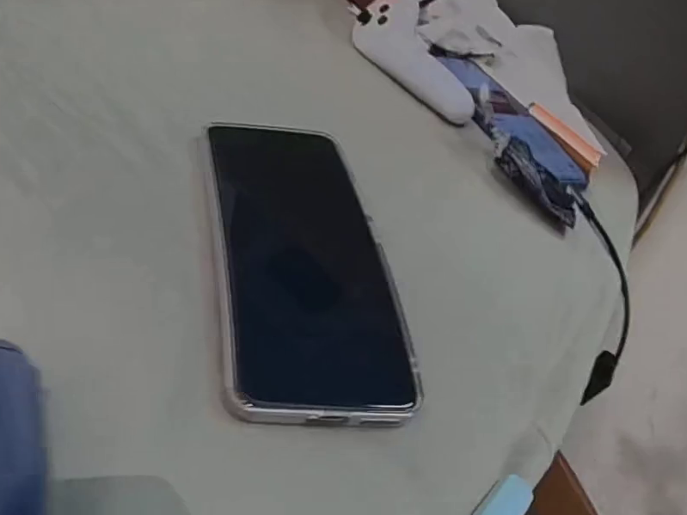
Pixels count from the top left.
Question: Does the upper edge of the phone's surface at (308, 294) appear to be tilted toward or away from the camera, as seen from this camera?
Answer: Away from the camera.

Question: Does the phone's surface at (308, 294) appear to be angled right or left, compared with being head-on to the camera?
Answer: Right.

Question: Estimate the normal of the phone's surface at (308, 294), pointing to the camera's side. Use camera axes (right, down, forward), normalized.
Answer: [0.35, -0.66, -0.66]

